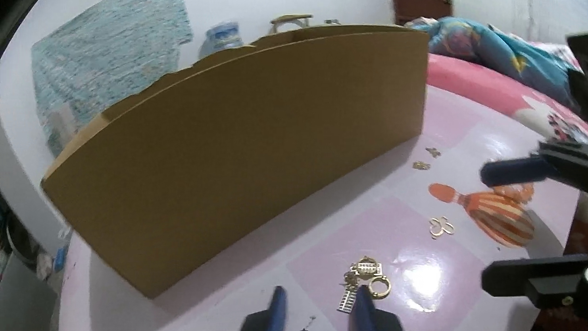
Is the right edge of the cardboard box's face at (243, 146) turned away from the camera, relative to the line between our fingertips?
yes
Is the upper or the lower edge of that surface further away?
the lower edge
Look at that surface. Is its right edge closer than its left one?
no
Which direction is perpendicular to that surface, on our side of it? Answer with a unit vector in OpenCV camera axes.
(0.54, 0.43, -0.72)
